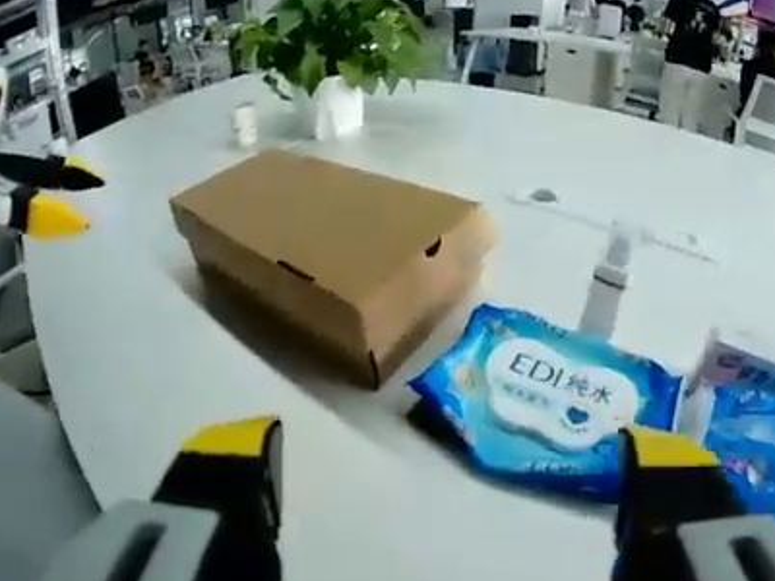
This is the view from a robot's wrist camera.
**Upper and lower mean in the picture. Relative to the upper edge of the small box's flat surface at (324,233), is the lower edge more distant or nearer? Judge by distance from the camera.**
Nearer.

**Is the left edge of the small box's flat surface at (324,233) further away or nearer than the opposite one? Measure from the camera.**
Further away.

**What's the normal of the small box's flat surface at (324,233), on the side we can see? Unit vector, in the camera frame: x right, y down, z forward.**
[-0.09, -0.76, -0.64]

